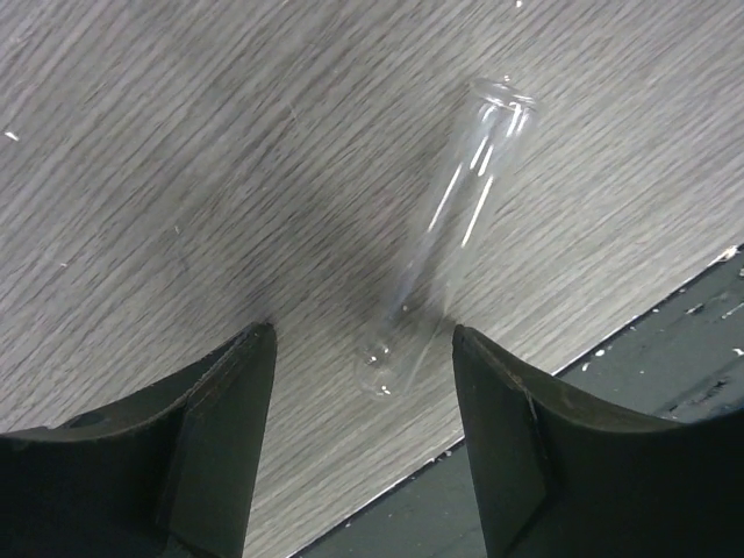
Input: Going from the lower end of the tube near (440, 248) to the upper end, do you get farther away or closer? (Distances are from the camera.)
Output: Closer.
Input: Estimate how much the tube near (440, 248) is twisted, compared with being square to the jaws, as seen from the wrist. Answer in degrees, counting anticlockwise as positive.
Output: -24
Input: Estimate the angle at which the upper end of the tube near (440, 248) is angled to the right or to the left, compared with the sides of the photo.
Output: 24° right.
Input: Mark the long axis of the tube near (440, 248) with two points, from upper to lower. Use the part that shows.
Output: (513, 87) and (372, 397)
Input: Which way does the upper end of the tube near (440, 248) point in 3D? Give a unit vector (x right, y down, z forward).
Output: x=0.36, y=-0.88, z=-0.31
